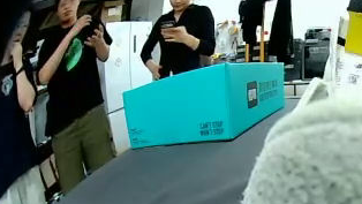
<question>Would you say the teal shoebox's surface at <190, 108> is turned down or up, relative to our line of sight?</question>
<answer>down</answer>
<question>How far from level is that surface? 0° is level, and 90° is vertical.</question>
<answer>90 degrees</answer>
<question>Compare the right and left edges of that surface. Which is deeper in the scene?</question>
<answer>left</answer>
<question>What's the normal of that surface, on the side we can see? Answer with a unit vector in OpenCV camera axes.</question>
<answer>x=-0.62, y=0.17, z=-0.76</answer>
